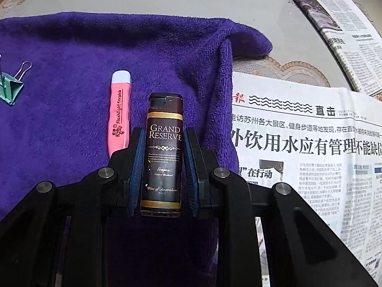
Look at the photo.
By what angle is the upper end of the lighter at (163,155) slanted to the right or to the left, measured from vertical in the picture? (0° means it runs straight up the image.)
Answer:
2° to the right
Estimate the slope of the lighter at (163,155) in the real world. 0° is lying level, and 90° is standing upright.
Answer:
3°
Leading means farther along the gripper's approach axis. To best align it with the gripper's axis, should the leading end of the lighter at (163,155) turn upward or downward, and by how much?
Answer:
turn it 45° downward
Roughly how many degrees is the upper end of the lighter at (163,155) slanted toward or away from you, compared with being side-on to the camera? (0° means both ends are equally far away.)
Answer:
11° away from me
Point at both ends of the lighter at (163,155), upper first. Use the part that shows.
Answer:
(165,93) and (160,217)
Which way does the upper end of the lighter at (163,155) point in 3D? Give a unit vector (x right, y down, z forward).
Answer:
(-0.01, -0.97, 0.23)
